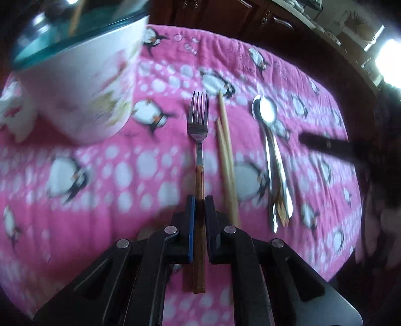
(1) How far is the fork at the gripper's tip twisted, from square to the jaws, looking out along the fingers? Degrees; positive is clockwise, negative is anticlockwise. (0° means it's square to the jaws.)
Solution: -1
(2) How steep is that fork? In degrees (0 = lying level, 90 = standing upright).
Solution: 4 degrees
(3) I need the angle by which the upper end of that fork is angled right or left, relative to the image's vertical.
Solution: 1 degree left
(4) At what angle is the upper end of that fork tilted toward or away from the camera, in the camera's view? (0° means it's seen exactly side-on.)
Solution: 28 degrees away
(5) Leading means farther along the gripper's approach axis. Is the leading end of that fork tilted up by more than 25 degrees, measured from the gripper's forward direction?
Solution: yep
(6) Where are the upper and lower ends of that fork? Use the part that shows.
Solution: (198, 91) and (200, 293)
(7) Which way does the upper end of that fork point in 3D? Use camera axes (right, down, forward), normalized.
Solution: [-0.02, -0.88, 0.47]
